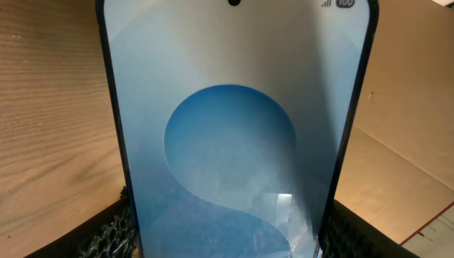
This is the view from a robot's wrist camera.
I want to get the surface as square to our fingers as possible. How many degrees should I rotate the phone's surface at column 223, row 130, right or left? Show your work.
Normal (right, down, forward): (-0.04, 0.33, -0.94)
Fingers: (0.02, -0.44, 0.90)
Result: Turn it 2 degrees right.
